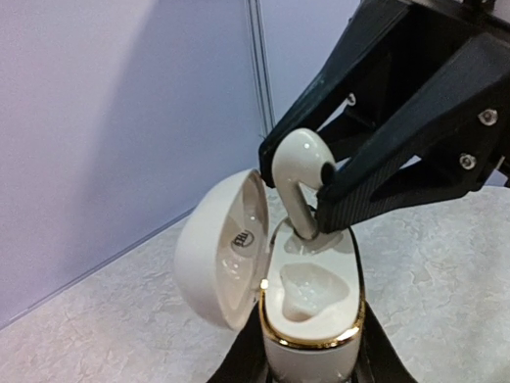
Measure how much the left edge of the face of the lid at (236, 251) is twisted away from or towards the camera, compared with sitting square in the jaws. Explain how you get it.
Normal (right, down, forward): x=0.87, y=-0.07, z=-0.49
Line between the fingertips: x=0.99, y=0.01, z=-0.17
Result: Towards by 70°
